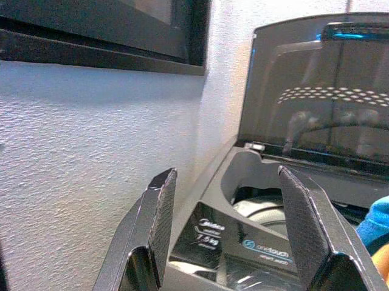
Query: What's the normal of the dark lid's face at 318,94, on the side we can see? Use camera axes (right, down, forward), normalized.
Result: x=-0.29, y=0.29, z=-0.91
